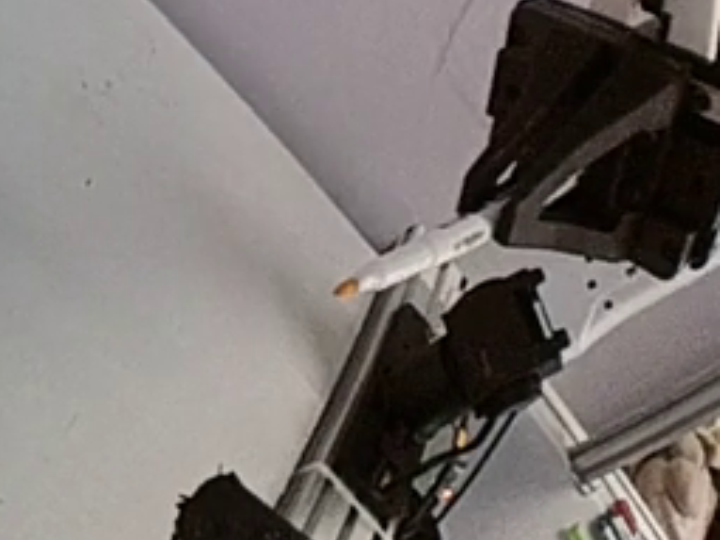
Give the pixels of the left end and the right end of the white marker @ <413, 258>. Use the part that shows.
<336, 293> and <490, 222>
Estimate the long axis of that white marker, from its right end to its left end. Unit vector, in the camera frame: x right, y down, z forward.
[-0.73, 0.29, -0.62]
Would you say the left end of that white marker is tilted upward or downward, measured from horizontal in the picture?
down
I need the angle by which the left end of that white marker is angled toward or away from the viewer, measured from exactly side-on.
toward by 42 deg
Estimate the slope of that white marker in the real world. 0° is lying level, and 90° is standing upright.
20 deg
